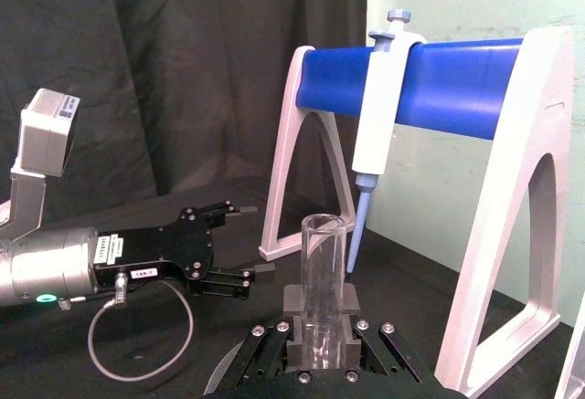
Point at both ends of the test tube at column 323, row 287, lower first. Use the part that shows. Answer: column 323, row 368 and column 323, row 214
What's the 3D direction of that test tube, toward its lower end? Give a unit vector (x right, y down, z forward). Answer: (0.02, 0.96, 0.29)
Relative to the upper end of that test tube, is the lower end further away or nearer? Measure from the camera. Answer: further away
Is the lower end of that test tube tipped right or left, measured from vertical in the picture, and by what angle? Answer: 0 deg
